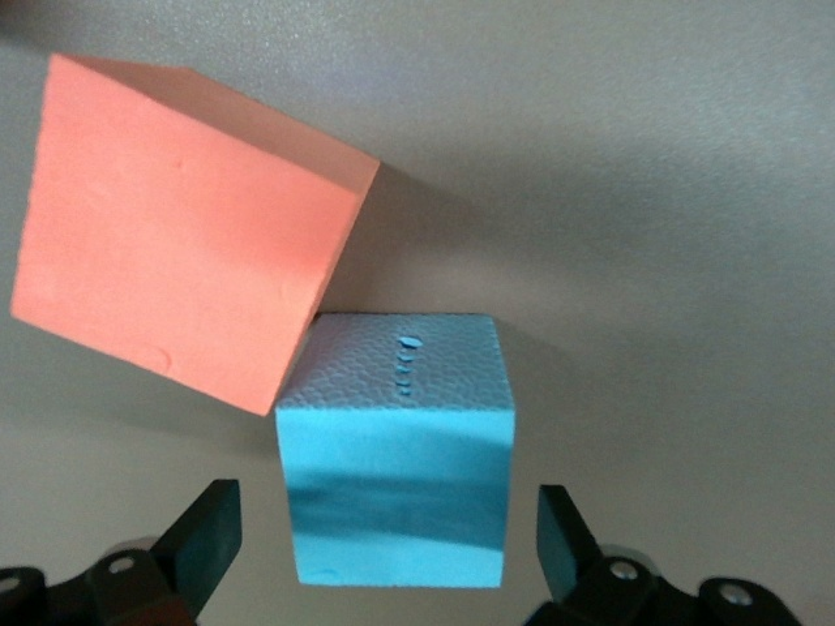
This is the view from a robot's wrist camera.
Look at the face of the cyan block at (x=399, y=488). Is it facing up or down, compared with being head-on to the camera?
down
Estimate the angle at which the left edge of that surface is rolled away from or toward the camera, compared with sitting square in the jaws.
away from the camera by 1°
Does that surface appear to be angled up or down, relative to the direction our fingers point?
down
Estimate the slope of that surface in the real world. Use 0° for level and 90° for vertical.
1°
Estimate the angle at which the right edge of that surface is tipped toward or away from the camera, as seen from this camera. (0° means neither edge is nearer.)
toward the camera by 3°
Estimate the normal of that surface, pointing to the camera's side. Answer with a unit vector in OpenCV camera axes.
(-0.02, 0.38, -0.93)
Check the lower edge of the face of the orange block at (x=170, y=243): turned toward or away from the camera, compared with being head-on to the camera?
away from the camera
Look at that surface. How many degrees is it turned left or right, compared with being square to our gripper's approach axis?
0°
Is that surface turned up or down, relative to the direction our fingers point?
down
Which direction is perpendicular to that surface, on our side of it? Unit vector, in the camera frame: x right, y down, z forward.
(0.00, 0.39, -0.92)
